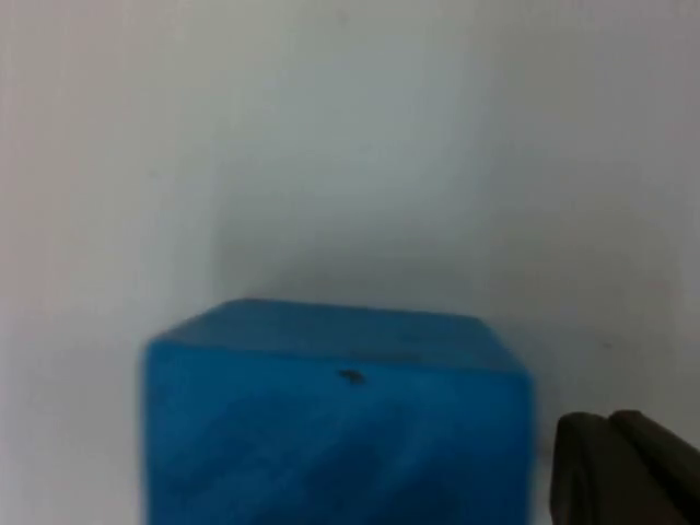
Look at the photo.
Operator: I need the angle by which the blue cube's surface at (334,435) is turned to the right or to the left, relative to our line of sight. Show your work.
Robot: Normal (right, down, forward): (-0.07, 0.03, -1.00)
Result: 6° left
